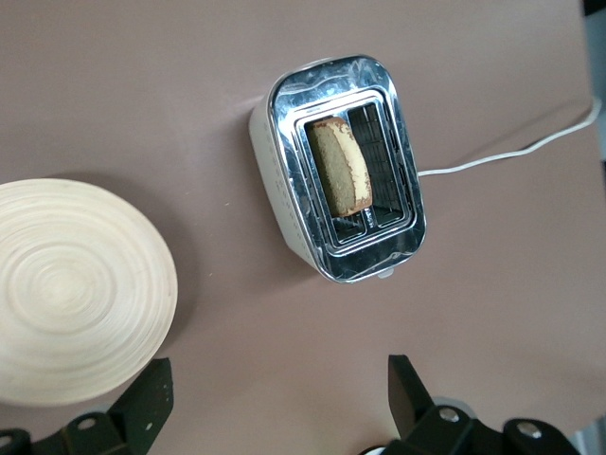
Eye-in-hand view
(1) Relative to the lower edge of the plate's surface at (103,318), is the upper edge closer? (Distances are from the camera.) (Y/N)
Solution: Y
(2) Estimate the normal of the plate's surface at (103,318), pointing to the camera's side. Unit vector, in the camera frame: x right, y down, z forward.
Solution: [0.12, 0.21, -0.97]
